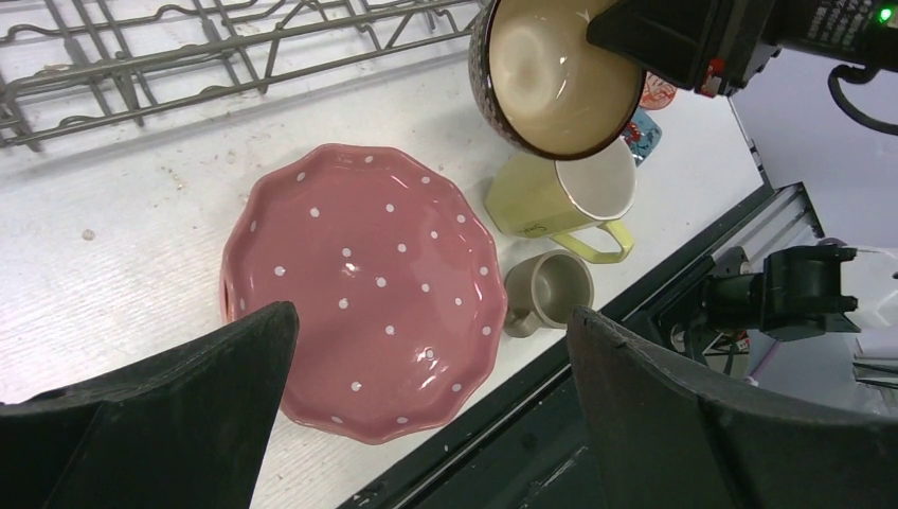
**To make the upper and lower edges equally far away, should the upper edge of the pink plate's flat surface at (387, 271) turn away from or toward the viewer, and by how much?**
Turn it 8 deg toward the viewer.

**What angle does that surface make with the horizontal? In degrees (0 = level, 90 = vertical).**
1 deg.

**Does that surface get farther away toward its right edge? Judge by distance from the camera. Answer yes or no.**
Yes.

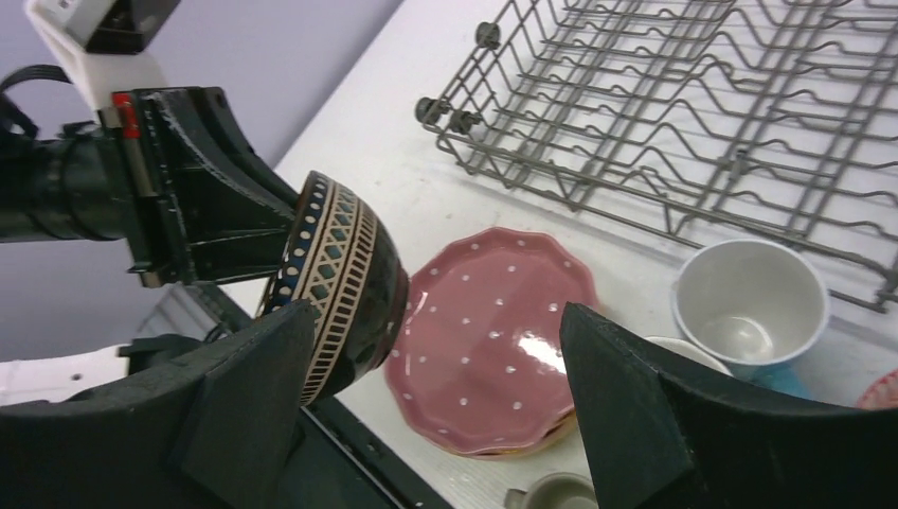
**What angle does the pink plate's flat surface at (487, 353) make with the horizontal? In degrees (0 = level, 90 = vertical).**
2 deg.

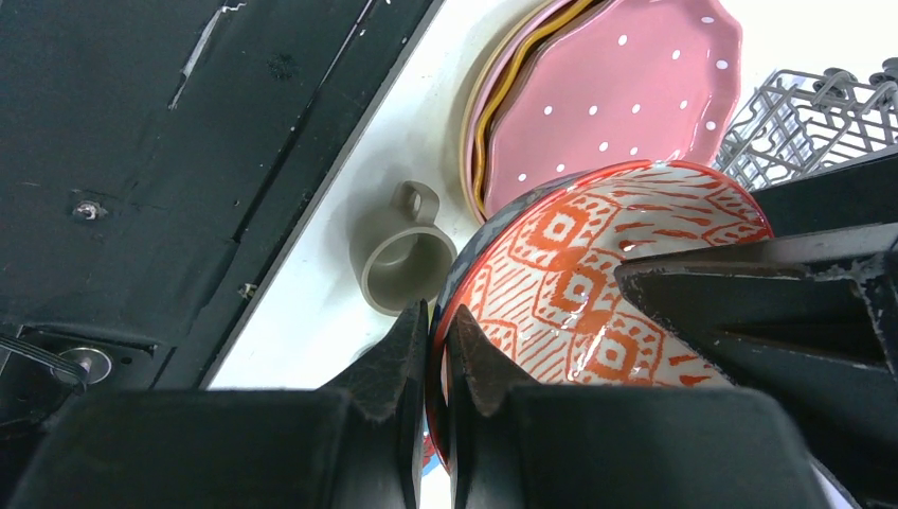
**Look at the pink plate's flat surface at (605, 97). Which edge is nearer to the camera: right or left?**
The left edge.

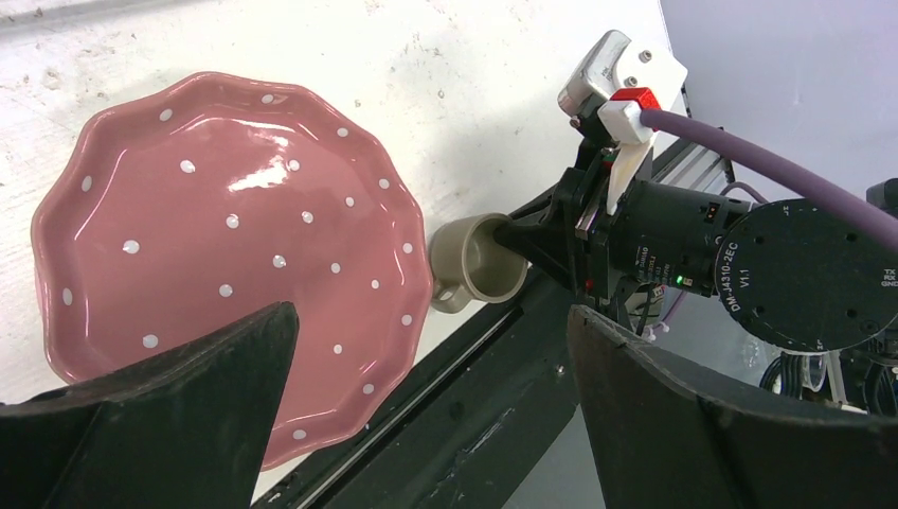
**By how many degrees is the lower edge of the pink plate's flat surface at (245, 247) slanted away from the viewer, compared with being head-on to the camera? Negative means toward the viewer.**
-8

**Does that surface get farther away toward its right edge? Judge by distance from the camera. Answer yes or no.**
Yes.

